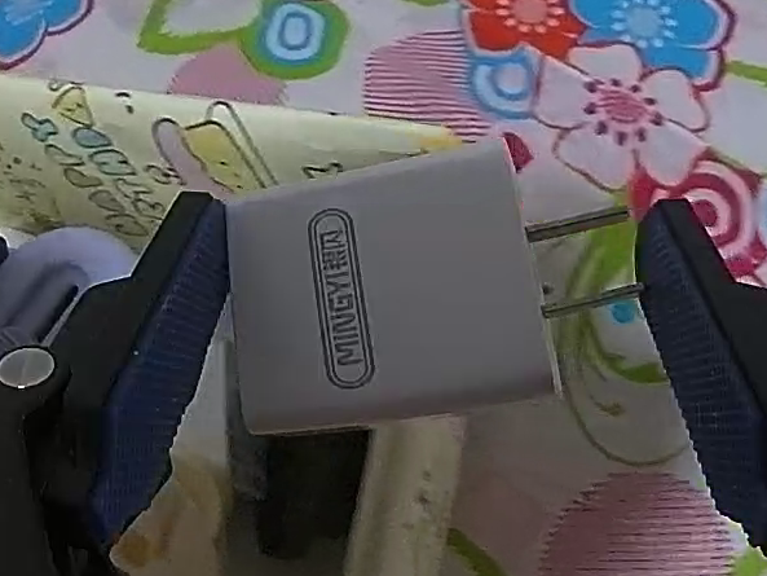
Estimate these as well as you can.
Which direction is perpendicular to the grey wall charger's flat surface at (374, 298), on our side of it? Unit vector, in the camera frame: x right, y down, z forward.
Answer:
x=-0.21, y=-0.23, z=-0.95
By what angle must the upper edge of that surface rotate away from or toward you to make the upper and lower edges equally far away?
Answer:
turn it toward me by 13 degrees
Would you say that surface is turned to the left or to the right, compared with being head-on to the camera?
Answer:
left
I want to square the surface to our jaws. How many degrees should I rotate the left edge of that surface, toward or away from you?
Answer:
turn it toward me by 9 degrees
